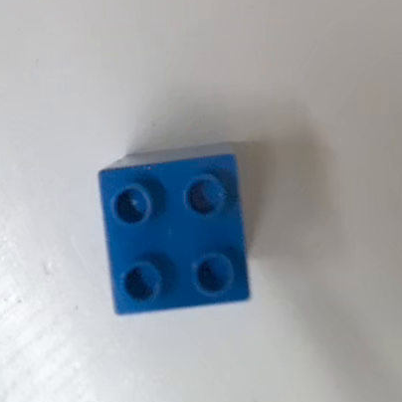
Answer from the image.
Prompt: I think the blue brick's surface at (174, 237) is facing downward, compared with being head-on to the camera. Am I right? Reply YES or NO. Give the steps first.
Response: Normal (right, down, forward): x=-0.04, y=0.11, z=-0.99
Result: YES

